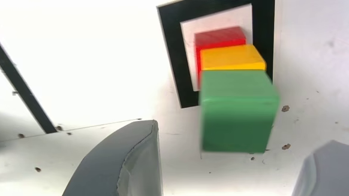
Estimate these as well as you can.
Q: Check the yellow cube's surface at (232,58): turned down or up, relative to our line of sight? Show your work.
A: Normal (right, down, forward): [-0.11, -0.88, -0.46]
Result: up
